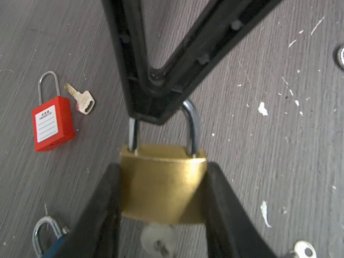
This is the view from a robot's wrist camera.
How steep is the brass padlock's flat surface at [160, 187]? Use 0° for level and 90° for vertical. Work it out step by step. Normal (right, down, forward): [-0.05, 0.39, -0.92]
Up: [-0.28, -0.06, -0.96]
Result: 30 deg
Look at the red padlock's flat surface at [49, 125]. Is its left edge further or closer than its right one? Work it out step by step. Normal (right, down, forward): [-0.26, -0.06, -0.96]
Result: further
